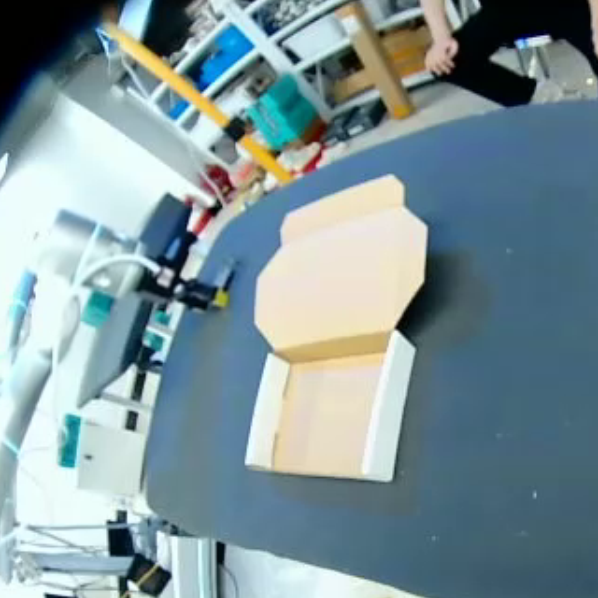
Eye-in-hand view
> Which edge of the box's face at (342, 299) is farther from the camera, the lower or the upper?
upper
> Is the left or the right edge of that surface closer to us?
right
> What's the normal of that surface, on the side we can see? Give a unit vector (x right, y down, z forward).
x=-0.73, y=-0.17, z=-0.66
